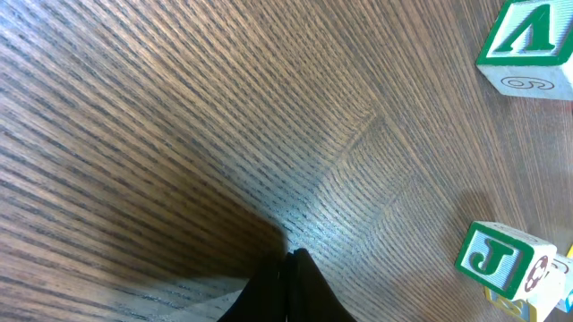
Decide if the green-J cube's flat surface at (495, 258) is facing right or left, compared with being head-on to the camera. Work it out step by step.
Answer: Normal (right, down, forward): x=-0.83, y=-0.14, z=-0.54
Result: Left
